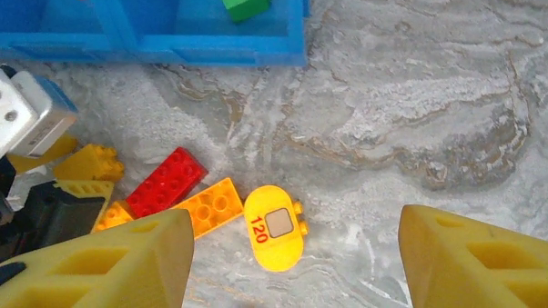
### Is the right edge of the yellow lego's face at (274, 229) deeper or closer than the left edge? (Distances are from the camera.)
Closer.

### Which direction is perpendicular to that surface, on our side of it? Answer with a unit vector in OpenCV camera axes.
[-0.15, -0.10, -0.98]

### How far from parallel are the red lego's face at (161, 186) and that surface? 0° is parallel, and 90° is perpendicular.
2 degrees.

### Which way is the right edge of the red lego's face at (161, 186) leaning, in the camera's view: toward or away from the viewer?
Toward the viewer.

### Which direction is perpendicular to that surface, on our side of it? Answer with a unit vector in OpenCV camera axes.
[-0.12, -0.11, -0.99]

